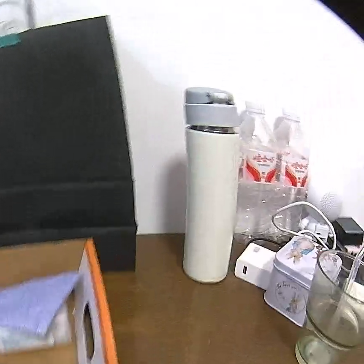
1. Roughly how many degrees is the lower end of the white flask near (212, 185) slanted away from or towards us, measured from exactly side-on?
Away from us by 18 degrees
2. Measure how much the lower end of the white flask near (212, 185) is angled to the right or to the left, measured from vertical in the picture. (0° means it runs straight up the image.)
To the left by 3 degrees
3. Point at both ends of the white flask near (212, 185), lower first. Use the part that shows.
(201, 282) and (211, 88)
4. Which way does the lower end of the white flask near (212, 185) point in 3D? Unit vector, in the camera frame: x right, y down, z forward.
(-0.05, 0.96, 0.28)
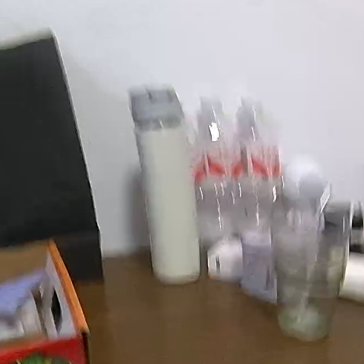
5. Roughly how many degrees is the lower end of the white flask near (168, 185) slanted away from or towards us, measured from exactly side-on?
Away from us by 10 degrees
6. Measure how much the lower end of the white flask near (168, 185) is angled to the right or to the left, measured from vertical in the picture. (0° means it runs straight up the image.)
To the right by 7 degrees
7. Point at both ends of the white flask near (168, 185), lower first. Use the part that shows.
(176, 283) and (152, 88)
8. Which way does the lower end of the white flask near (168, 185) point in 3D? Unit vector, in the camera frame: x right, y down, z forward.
(0.08, 0.99, 0.15)
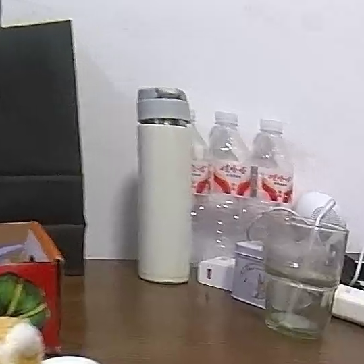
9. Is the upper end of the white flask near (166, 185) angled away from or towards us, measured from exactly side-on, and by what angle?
Towards us by 2 degrees
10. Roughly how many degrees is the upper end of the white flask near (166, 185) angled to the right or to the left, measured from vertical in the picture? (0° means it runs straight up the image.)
To the left by 1 degree
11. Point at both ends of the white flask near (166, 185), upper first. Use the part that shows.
(161, 88) and (165, 283)
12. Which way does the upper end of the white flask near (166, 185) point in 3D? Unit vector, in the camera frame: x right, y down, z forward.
(0.03, -1.00, -0.02)
